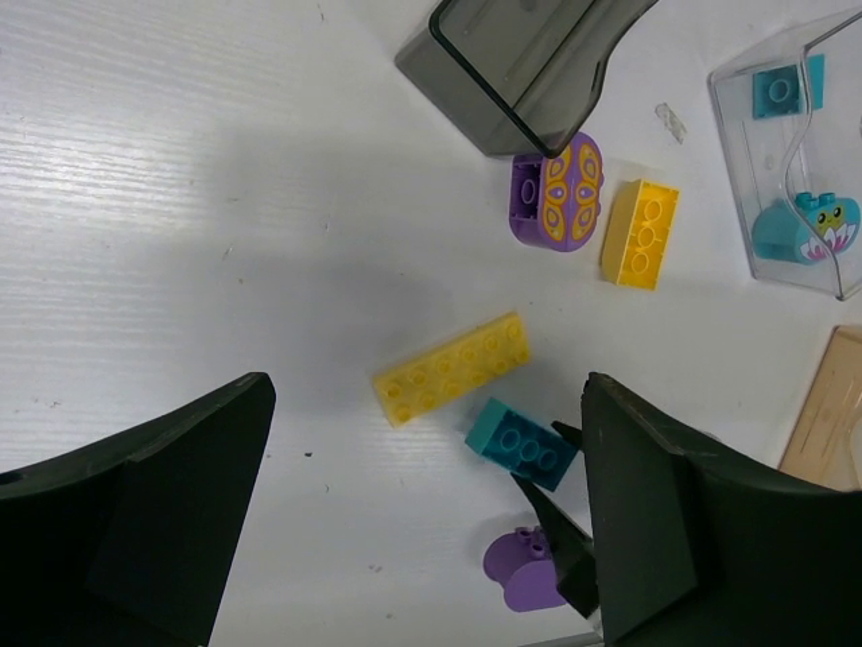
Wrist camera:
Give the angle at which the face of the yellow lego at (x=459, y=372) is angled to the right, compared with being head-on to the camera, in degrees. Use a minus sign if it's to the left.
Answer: 23
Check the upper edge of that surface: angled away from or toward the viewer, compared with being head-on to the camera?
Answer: Toward the viewer.
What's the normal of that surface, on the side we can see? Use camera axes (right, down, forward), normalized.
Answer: (0.34, 0.09, -0.94)
